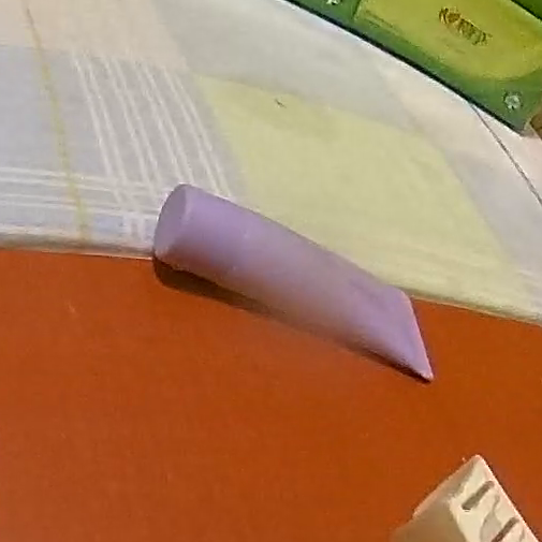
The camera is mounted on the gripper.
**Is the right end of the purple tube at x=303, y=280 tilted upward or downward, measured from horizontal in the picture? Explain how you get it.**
Ends: right x=440, y=361; left x=161, y=210
Result: down

